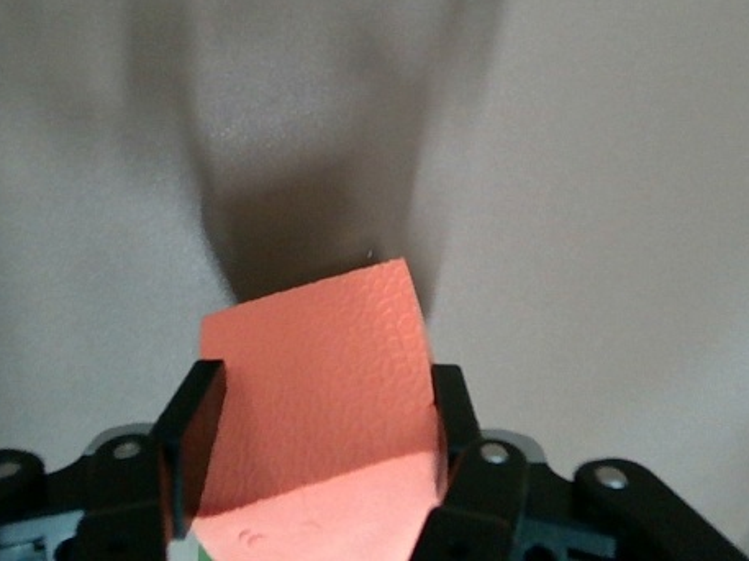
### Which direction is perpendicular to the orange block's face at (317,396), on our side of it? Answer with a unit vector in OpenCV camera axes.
[-0.22, -0.61, -0.76]

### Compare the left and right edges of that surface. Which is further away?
Left.

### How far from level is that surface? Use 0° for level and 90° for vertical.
80 degrees.

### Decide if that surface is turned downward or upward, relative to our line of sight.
Up.

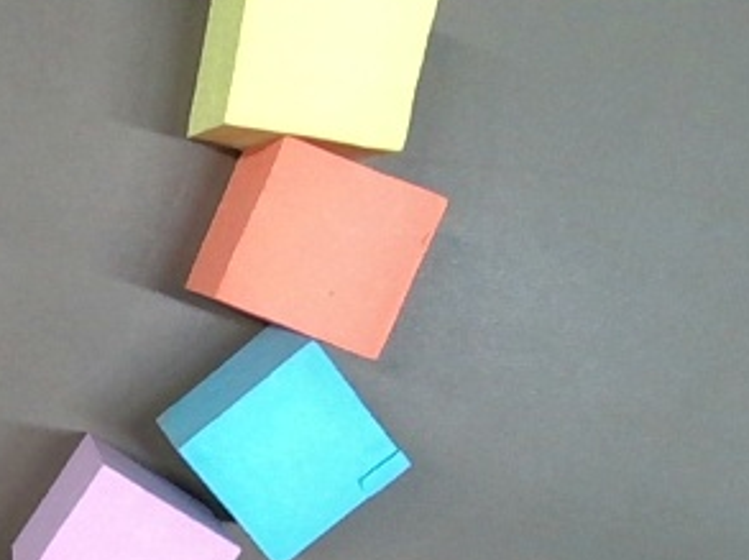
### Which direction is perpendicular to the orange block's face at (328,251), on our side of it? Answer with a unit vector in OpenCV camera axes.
[0.34, 0.06, -0.94]

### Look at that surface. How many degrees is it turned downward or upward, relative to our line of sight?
2 degrees down.

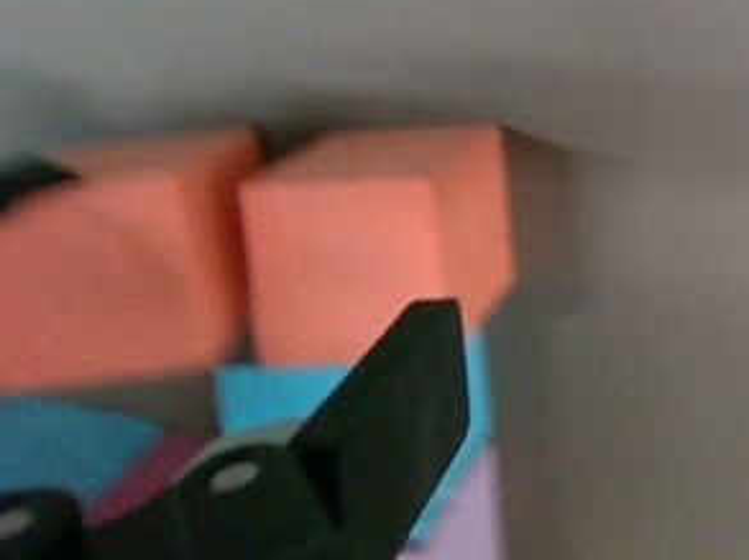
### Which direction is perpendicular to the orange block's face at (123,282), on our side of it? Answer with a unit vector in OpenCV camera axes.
[-0.36, 0.38, -0.85]

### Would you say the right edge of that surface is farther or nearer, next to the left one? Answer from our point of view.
Nearer.

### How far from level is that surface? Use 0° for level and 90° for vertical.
3 degrees.

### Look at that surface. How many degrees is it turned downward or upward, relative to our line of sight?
25 degrees down.

